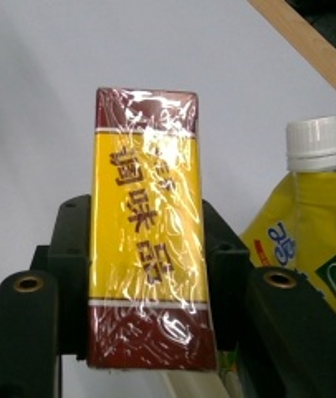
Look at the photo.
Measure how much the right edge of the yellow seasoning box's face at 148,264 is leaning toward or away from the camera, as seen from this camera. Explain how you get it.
Normal (right, down, forward): (0.16, -0.33, -0.93)
Result: 7° away from the camera
